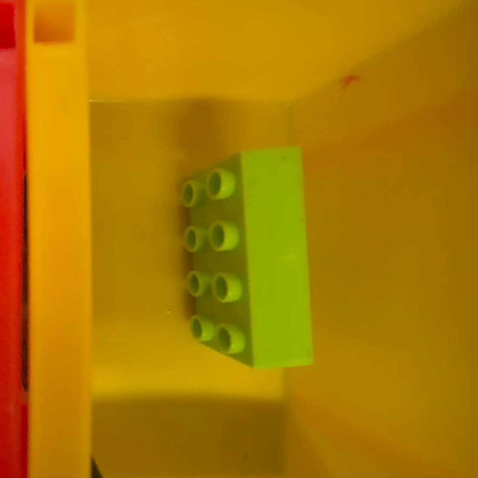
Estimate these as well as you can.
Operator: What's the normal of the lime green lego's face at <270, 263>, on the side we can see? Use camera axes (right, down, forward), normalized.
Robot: x=0.57, y=-0.02, z=-0.82
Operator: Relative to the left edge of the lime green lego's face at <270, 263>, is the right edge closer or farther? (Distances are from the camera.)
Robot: farther
